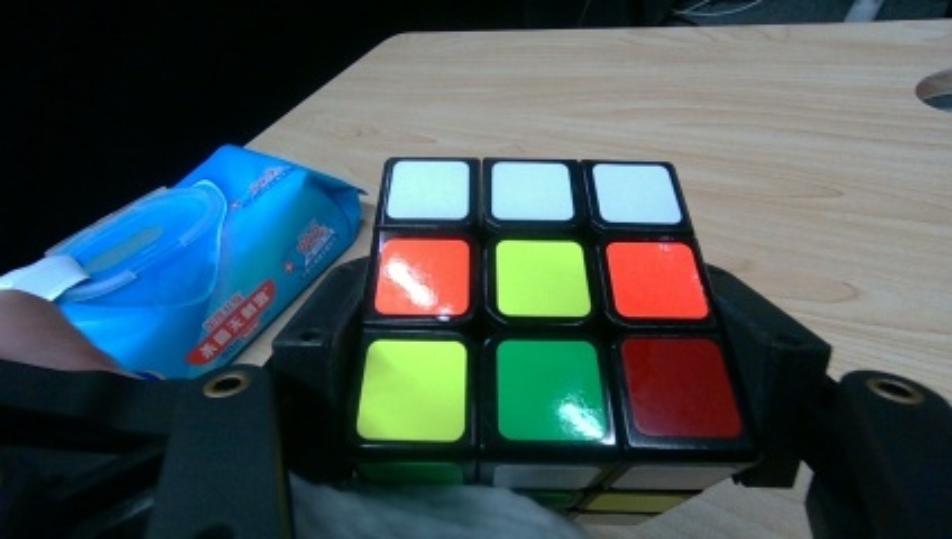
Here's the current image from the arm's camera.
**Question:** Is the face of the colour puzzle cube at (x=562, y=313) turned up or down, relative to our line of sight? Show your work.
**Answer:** Normal (right, down, forward): (-0.02, -0.55, -0.84)
Result: up

